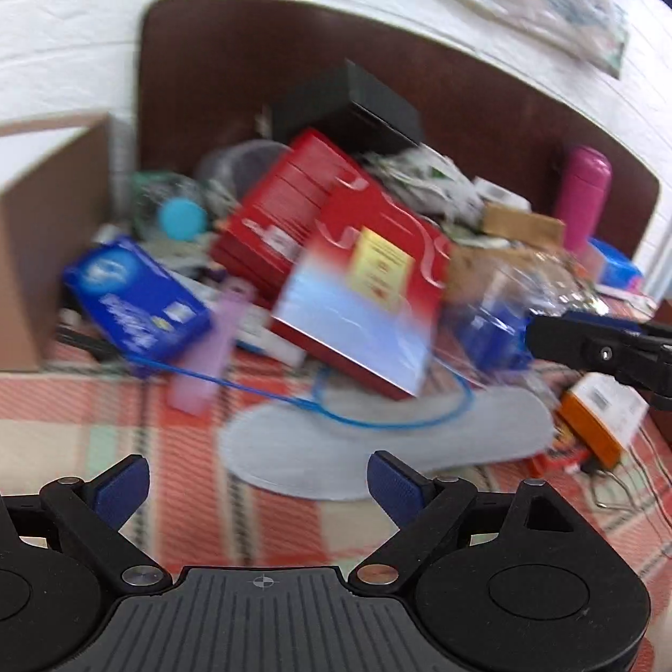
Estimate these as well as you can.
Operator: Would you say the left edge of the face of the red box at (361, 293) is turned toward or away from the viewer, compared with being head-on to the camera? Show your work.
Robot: Normal (right, down, forward): x=0.44, y=-0.29, z=-0.85
Result: toward
